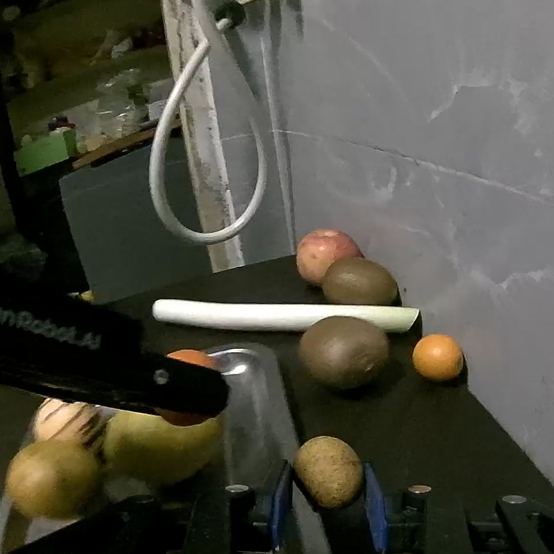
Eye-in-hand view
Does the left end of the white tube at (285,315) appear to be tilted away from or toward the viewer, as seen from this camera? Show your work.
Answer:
Ends: left (152,318); right (419,316)
Axis, right to left (right, down, forward): [-0.94, 0.03, 0.35]
Result: Away
